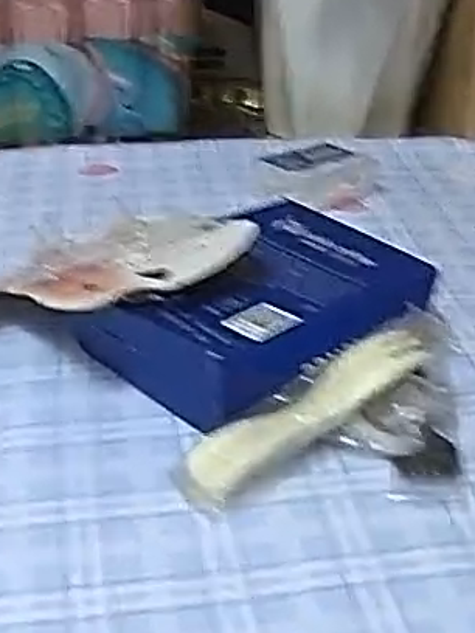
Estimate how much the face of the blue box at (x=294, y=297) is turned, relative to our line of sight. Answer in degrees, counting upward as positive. 61
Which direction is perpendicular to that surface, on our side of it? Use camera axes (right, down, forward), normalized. x=0.02, y=-0.86, z=-0.51
